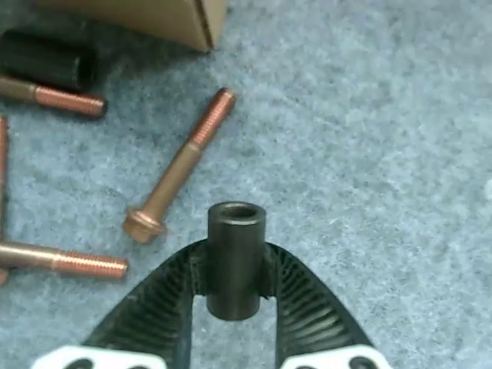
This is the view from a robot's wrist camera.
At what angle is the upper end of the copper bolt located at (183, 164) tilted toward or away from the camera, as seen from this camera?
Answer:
1° away
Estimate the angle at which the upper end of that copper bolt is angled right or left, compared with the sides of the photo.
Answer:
33° right
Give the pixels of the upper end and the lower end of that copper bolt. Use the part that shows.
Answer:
(230, 90) and (134, 239)
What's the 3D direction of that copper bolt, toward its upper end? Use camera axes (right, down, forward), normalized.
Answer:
(0.53, -0.85, 0.06)
